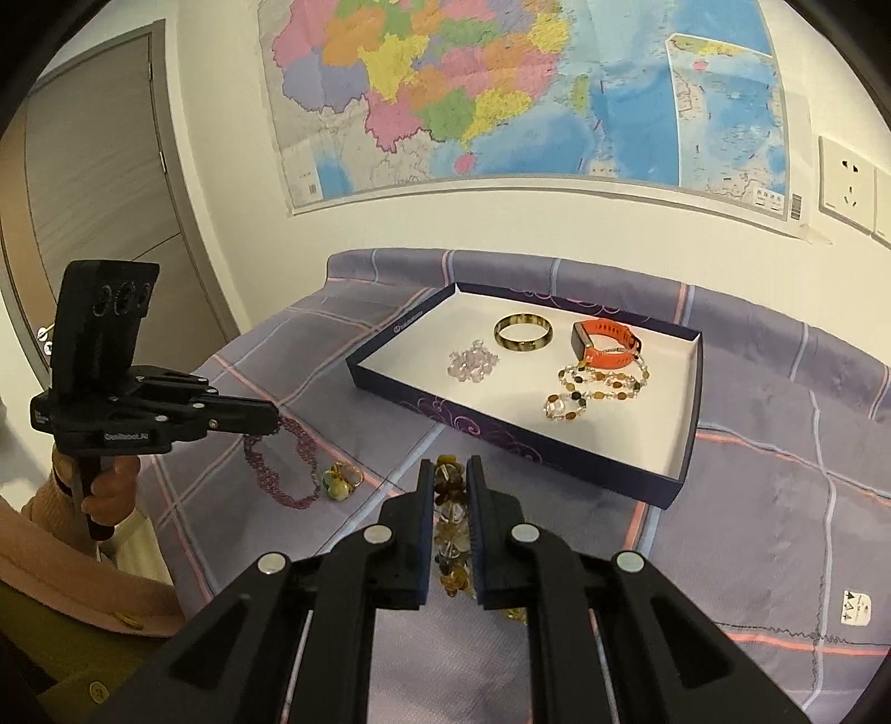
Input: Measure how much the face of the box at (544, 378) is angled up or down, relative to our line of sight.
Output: 49° up
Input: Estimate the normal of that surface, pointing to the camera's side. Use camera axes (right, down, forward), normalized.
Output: x=-0.18, y=-0.79, z=-0.59
